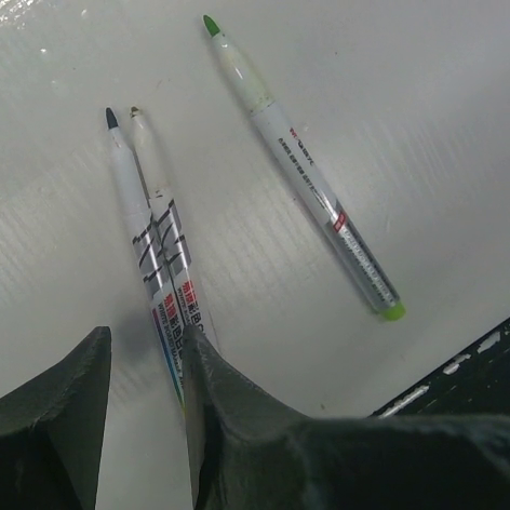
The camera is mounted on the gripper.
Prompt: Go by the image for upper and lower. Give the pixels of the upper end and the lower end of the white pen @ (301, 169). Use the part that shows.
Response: (203, 17) and (395, 319)

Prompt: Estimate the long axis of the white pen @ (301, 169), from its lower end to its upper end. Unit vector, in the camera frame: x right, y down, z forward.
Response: [-0.54, -0.77, -0.33]

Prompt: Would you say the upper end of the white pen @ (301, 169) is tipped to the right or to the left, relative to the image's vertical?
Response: Left.

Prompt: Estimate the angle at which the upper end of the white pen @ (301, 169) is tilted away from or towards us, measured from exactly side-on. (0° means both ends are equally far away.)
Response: Towards by 16 degrees.

